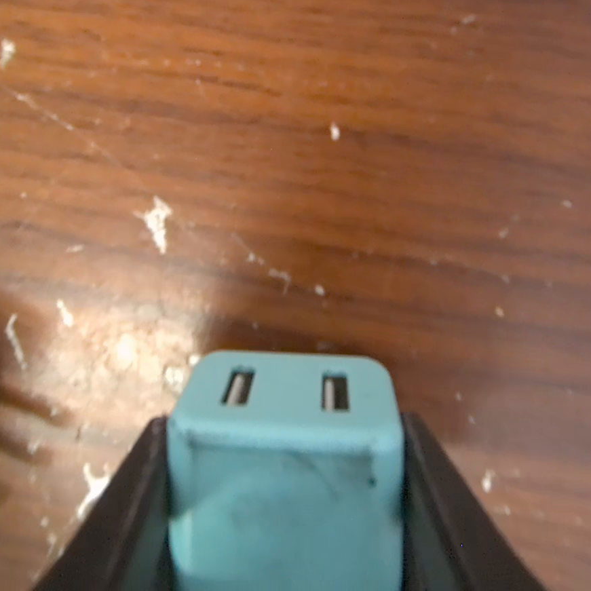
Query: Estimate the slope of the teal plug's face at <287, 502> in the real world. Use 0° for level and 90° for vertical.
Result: 11 deg
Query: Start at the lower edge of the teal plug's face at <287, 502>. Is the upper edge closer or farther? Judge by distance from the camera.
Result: closer
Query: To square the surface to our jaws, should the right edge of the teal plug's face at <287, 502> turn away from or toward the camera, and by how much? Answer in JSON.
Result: {"turn": "away", "degrees": 5}
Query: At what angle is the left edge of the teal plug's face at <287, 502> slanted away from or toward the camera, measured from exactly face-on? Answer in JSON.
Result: {"direction": "away", "degrees": 3}
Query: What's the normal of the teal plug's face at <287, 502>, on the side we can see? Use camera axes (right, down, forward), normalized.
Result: [-0.02, 0.25, -0.97]
